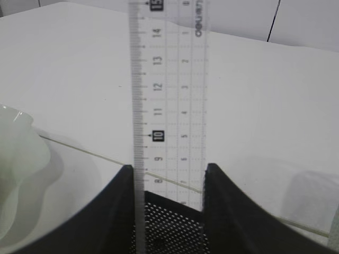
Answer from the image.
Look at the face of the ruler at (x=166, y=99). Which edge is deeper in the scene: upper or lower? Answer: the lower edge
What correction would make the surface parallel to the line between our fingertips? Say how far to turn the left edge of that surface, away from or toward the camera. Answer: turn it 2° toward the camera
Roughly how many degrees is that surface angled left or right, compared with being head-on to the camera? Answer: 1° left
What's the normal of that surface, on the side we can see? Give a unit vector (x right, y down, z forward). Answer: [-0.01, 0.27, -0.96]
